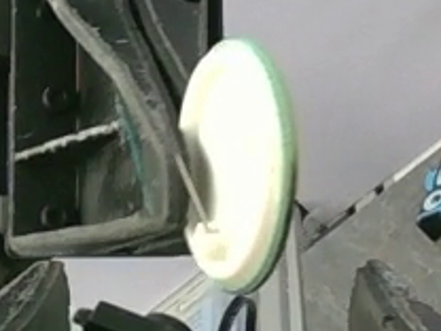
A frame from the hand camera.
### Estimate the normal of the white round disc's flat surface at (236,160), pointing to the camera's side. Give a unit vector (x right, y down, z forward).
[-0.90, -0.04, -0.43]

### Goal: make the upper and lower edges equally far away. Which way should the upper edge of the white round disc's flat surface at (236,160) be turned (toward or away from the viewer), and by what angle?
turn it toward the viewer by 6 degrees

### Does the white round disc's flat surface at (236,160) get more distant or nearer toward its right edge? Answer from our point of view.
nearer

